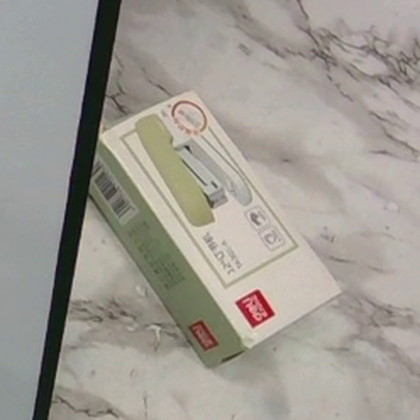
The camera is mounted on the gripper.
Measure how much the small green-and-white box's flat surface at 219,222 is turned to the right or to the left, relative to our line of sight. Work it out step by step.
Normal (right, down, forward): [0.47, -0.36, -0.81]
Result: Right by 31 degrees
